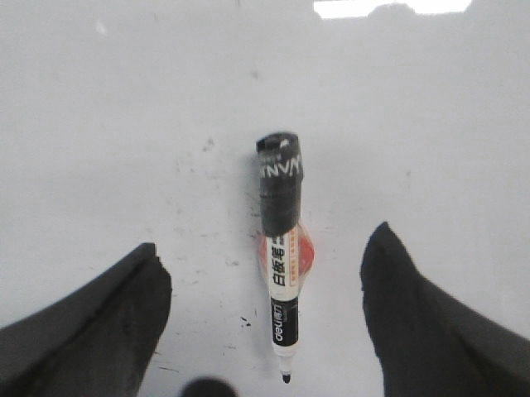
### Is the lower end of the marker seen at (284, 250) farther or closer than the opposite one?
farther

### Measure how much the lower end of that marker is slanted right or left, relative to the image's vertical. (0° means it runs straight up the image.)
right by 1°

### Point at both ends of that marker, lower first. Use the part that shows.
(287, 382) and (281, 132)

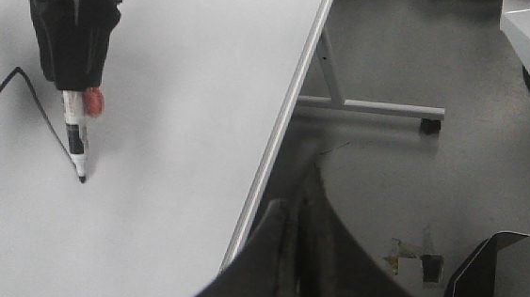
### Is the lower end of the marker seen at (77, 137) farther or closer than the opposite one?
farther

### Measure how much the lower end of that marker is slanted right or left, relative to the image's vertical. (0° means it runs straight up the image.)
right by 7°

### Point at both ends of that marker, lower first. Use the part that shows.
(82, 182) and (71, 91)

